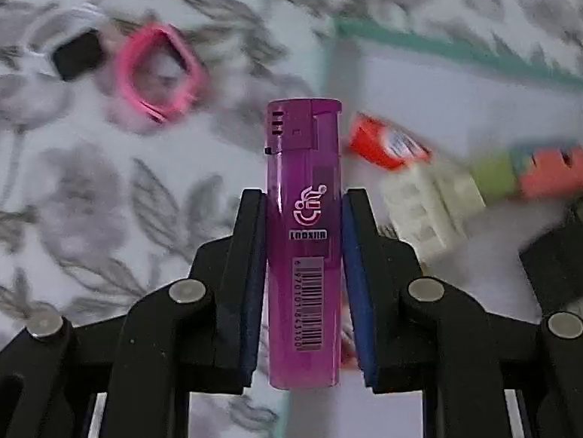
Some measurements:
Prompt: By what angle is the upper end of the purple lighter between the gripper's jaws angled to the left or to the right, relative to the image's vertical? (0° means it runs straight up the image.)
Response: 0°

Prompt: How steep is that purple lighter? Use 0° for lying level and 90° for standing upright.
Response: 19°

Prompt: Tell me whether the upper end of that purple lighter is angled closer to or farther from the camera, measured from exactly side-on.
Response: closer to the camera

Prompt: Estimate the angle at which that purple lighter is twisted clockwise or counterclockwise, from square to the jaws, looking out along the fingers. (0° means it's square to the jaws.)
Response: 0°

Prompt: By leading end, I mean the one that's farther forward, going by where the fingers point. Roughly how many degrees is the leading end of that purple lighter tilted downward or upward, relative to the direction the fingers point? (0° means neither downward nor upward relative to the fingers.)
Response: upward by 64°

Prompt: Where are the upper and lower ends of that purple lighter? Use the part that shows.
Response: <304, 99> and <303, 388>

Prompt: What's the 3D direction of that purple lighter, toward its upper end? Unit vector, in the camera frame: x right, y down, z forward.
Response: x=0.00, y=-0.99, z=-0.10

